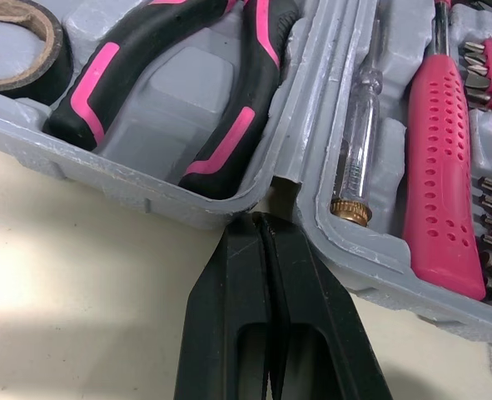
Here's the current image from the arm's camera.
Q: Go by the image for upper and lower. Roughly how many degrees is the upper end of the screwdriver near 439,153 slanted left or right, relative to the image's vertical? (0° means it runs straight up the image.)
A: left by 2 degrees
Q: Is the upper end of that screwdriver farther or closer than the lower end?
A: farther
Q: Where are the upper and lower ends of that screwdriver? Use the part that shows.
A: 434,0 and 443,295
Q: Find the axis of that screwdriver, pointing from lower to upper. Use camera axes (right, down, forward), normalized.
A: [0.27, -0.82, 0.51]
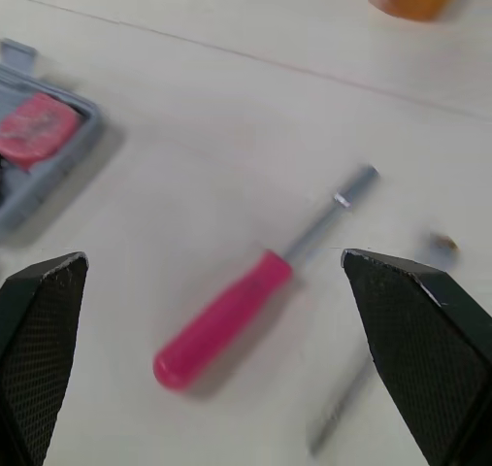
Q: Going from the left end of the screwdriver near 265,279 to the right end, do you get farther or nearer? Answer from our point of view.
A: farther
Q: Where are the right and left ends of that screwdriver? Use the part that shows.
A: 376,170 and 159,382
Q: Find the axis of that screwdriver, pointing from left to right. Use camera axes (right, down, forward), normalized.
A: [0.64, -0.56, 0.53]
